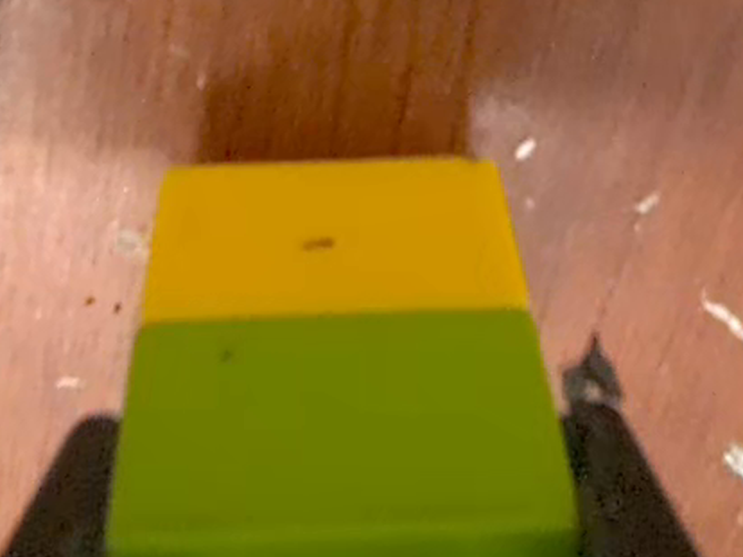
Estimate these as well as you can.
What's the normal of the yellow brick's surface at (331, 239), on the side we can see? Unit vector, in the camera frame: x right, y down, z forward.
(0.01, -0.81, -0.59)
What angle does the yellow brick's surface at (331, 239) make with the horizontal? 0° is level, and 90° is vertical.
88 deg
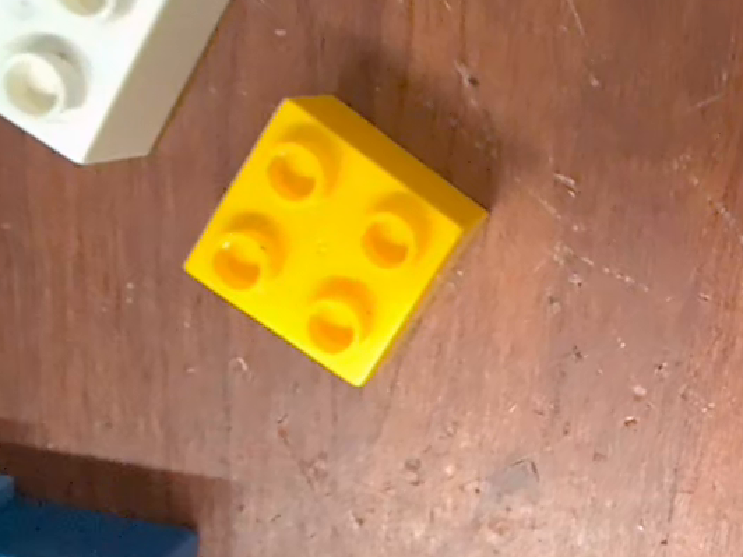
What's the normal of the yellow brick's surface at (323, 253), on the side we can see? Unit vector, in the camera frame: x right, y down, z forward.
(-0.31, 0.14, -0.94)
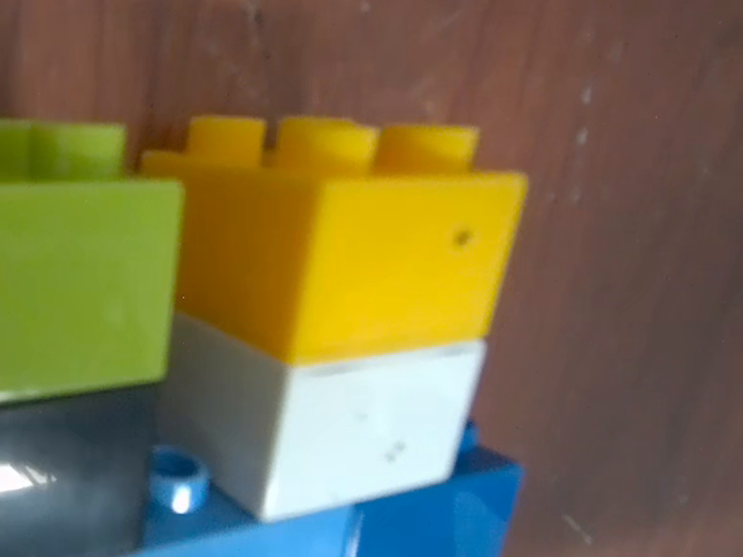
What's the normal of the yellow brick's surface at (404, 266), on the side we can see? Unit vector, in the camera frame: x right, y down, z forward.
(0.75, 0.21, -0.63)
